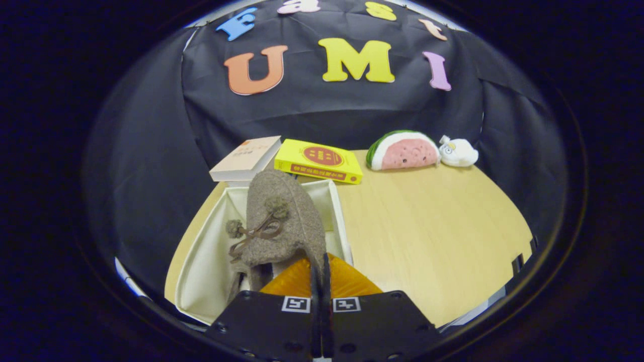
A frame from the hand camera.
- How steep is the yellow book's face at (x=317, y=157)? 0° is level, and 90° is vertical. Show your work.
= Normal (right, down, forward): [0.23, -0.77, -0.60]
Up: [-0.05, -0.83, -0.55]
Result: 17 degrees
